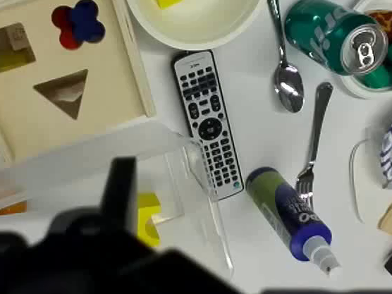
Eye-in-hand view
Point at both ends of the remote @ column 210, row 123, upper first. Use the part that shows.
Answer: column 187, row 51 and column 233, row 195
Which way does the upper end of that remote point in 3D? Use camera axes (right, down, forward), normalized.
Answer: [-0.27, -0.80, -0.53]
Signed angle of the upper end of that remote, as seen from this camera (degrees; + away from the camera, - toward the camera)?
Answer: -31
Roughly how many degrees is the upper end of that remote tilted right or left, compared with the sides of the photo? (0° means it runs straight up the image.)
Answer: left by 18°
